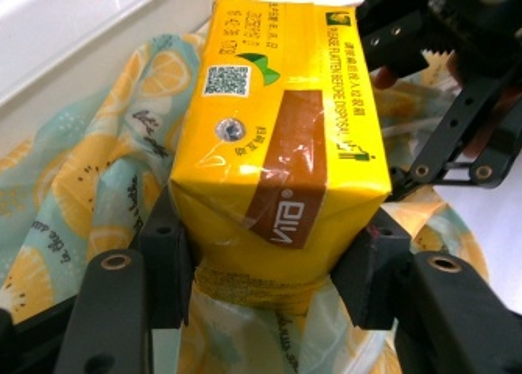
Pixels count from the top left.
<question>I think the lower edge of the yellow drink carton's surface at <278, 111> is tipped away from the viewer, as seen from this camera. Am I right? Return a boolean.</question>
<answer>False</answer>
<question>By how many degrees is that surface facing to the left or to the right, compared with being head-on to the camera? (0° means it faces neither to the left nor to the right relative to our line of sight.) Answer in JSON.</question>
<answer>{"direction": "right", "degrees": 7}</answer>
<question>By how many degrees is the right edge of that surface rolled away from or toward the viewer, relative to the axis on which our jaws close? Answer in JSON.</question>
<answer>{"direction": "toward", "degrees": 2}</answer>
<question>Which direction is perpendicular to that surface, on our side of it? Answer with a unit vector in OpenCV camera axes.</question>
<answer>x=0.06, y=-0.46, z=-0.88</answer>
